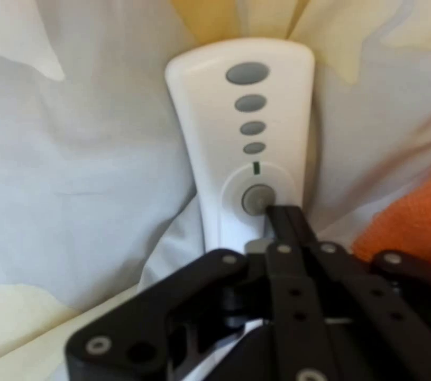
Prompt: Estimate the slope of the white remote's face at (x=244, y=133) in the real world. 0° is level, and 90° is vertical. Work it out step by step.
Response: Normal (right, down, forward): x=0.04, y=0.45, z=-0.89
Up: x=-0.05, y=0.40, z=-0.91
Result: 6 deg.

